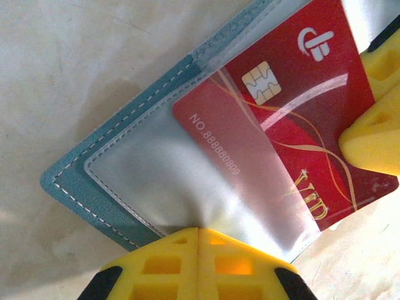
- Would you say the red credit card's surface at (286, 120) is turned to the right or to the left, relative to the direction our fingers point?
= To the right.
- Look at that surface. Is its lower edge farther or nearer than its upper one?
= Farther.
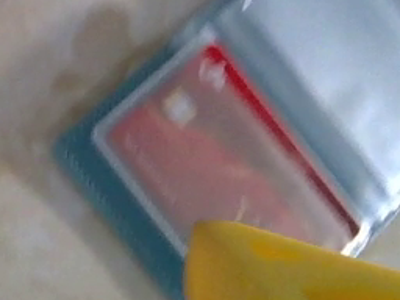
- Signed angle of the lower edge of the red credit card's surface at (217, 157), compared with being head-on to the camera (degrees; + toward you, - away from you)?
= -2
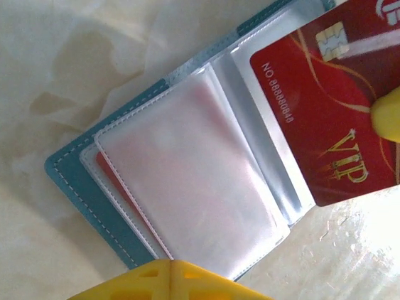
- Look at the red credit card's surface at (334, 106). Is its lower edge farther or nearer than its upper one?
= Farther.
